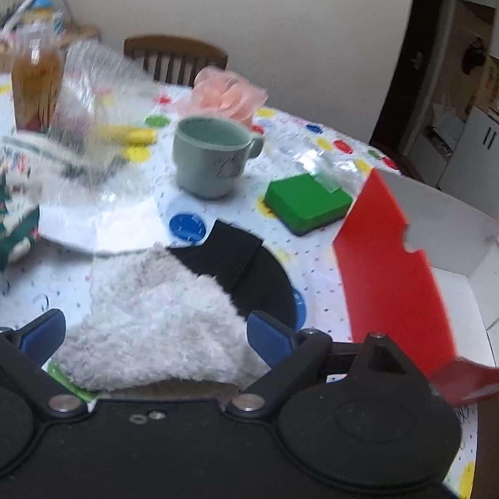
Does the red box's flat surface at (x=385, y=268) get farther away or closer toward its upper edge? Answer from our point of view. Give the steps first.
Normal (right, down, forward): [-0.96, -0.19, -0.21]
Result: Farther away.
